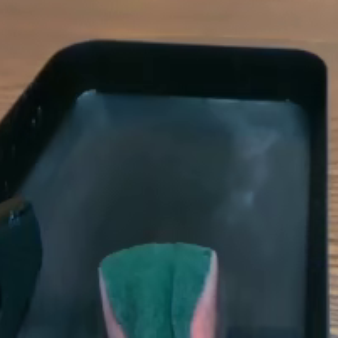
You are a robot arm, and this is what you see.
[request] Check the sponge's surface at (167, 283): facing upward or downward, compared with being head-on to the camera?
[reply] upward
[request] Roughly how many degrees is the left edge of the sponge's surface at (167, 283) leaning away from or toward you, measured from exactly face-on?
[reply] away from me by 3°
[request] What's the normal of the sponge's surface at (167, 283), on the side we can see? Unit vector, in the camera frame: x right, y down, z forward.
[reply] x=-0.04, y=-0.54, z=-0.84
